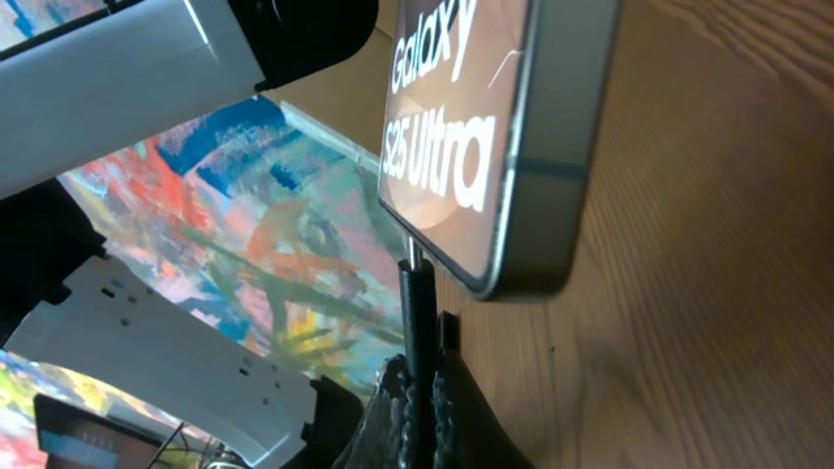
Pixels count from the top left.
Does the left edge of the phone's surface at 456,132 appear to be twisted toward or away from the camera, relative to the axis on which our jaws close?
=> Away
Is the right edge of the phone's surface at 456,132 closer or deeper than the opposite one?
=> Closer
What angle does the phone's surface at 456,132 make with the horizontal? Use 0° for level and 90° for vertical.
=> 24°
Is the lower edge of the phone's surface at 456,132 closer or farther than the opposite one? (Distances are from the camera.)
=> Closer
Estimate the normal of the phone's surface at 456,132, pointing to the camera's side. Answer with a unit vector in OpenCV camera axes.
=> (-0.97, -0.08, -0.25)
